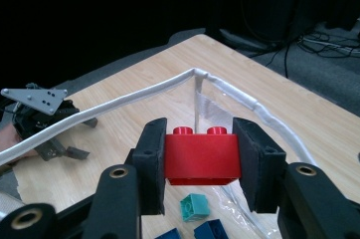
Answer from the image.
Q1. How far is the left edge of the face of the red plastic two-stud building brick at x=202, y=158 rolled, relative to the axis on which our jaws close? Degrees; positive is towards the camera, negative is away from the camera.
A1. 2

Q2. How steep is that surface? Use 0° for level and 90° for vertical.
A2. 21°

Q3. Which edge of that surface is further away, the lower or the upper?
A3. upper

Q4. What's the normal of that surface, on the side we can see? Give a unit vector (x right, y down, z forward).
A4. (0.04, -0.35, -0.94)

